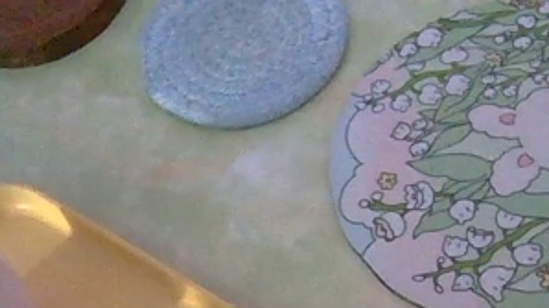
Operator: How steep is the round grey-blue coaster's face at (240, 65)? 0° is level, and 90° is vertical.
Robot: 1°
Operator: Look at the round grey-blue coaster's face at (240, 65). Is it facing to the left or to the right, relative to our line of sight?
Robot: left
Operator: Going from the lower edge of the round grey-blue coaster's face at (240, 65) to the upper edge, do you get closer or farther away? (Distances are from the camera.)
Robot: farther away
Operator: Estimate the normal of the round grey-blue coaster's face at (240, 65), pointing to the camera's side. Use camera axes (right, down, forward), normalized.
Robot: x=-0.26, y=-0.65, z=-0.71
